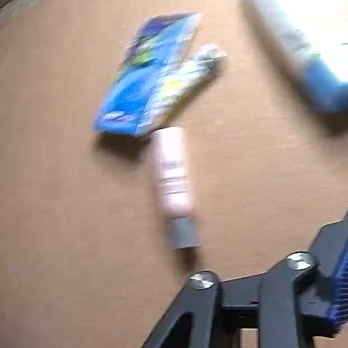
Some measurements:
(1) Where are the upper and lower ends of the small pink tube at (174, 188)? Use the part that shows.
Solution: (167, 127) and (186, 248)
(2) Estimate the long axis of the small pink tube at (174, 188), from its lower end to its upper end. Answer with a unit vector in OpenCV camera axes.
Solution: [-0.12, -0.95, 0.30]
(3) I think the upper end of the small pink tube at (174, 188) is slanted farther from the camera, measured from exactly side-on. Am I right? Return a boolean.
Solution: True
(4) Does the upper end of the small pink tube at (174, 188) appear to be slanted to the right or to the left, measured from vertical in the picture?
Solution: Left.
